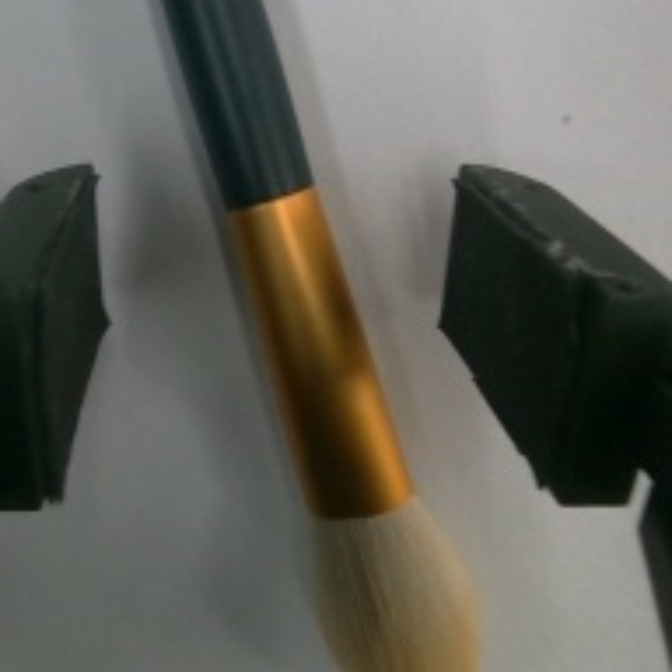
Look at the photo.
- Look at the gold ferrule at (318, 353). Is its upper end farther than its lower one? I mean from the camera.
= no
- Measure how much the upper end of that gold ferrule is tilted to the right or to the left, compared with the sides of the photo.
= 16° left
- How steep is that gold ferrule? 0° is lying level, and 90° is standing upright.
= 3°
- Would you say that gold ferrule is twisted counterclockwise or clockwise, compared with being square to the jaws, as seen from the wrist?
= CCW
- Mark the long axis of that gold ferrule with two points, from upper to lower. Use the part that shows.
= (272, 199) and (366, 517)
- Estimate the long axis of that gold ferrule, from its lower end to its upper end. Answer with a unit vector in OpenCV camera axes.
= x=-0.27, y=-0.94, z=-0.23
